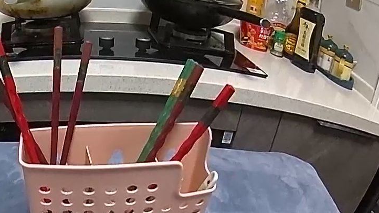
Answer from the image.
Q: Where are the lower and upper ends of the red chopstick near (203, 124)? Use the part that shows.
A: (174, 162) and (232, 86)
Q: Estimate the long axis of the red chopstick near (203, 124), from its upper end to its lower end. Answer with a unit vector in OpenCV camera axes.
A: [-0.58, 0.78, 0.23]
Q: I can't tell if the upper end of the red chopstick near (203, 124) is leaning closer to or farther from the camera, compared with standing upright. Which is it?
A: farther
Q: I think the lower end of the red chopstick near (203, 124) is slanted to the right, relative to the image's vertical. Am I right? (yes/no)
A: no
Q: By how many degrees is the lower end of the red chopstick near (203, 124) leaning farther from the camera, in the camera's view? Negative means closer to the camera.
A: 14
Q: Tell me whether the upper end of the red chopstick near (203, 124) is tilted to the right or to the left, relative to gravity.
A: right
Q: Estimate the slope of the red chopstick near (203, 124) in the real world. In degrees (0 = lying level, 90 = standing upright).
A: 64°
